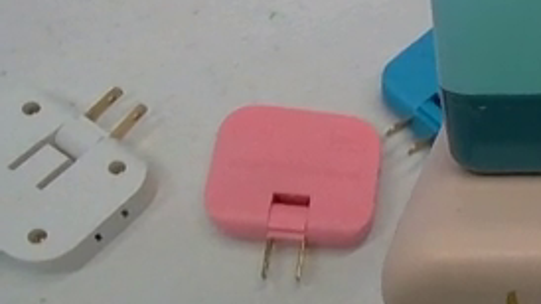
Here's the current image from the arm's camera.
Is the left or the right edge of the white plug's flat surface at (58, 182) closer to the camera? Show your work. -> Normal (right, down, forward): [-0.10, -0.44, -0.89]
Result: right
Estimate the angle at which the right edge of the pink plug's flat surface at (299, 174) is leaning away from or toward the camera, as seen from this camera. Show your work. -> Normal (right, down, forward): [-0.11, -0.41, -0.91]
Result: toward by 5 degrees
